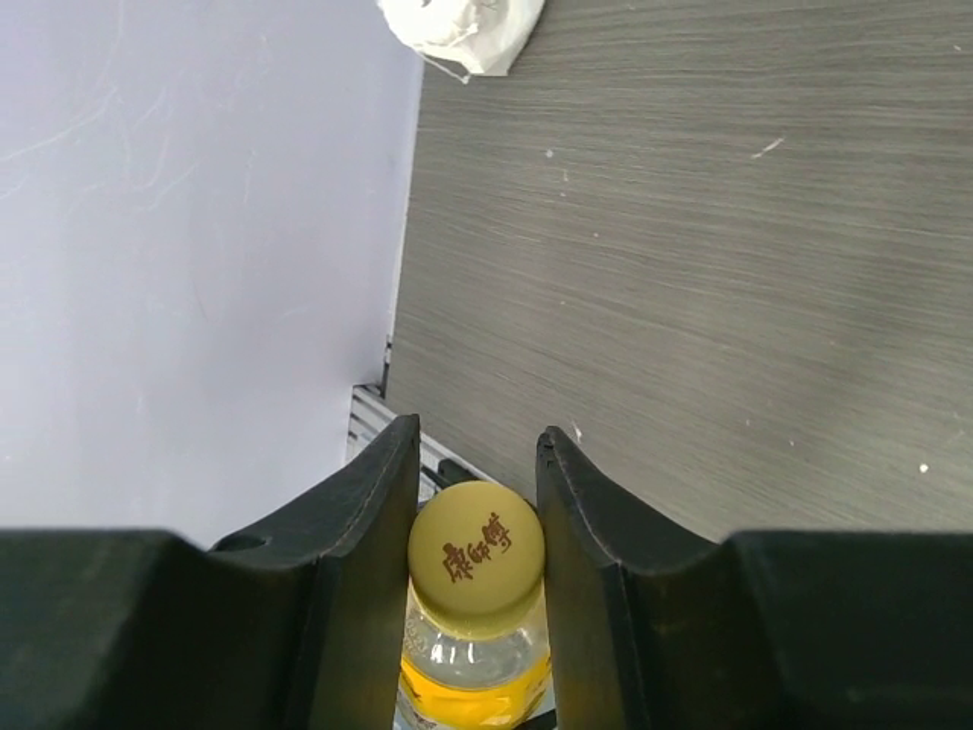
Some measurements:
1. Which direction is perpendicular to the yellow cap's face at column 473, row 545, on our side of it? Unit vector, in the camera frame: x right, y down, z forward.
x=0.05, y=-0.46, z=-0.89
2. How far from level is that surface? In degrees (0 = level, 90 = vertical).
58°.
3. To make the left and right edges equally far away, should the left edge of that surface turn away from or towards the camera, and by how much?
Turn it 2° away from the camera.
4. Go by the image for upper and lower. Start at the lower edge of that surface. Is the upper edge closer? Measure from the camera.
Nope.
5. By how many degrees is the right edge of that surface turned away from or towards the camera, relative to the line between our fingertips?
3° away from the camera.
